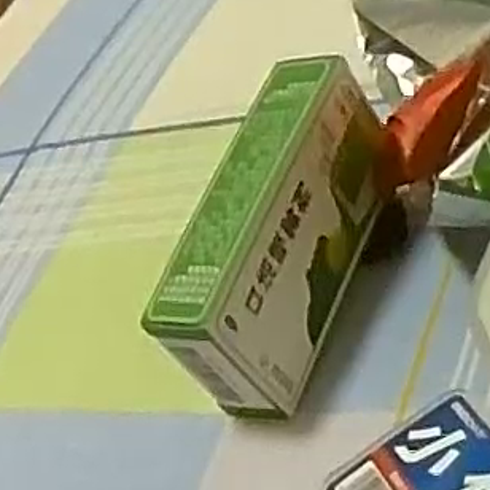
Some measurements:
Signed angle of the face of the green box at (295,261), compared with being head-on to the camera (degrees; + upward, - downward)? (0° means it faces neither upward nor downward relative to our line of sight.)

-4

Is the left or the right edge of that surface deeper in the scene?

Right

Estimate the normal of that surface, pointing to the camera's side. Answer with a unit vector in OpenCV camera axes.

x=0.74, y=0.04, z=-0.67

